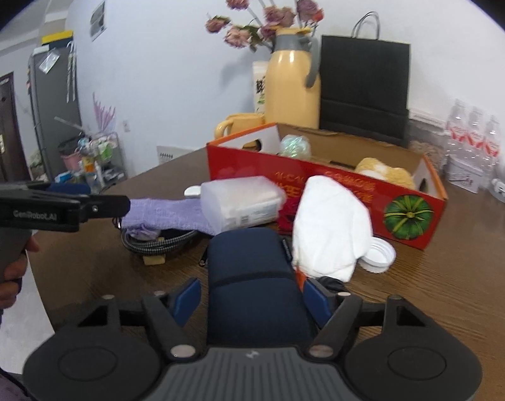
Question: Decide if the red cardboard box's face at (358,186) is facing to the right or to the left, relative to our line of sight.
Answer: to the left

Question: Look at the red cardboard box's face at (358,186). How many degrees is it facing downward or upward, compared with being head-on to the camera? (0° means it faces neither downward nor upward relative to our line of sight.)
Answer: downward by 23°

